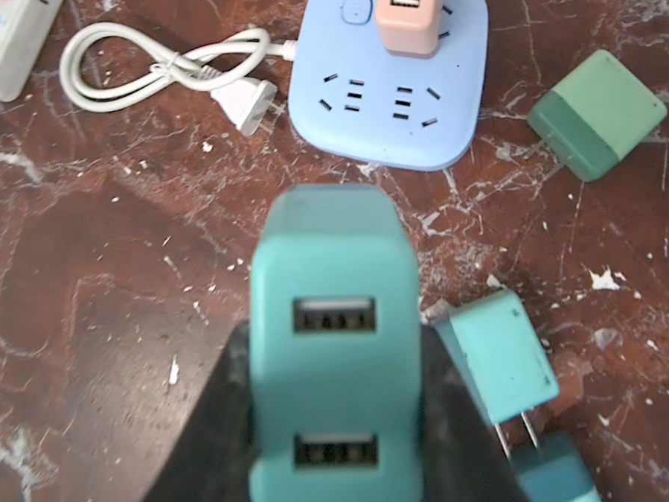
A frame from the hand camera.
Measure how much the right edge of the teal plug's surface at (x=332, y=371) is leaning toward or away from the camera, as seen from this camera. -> 2 degrees away
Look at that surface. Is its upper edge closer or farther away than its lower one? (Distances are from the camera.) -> closer
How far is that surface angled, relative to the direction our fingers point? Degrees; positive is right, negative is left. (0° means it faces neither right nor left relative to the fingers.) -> 1
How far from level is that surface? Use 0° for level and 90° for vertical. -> 19 degrees
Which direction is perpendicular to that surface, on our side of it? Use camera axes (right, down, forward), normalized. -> x=0.04, y=0.26, z=-0.97
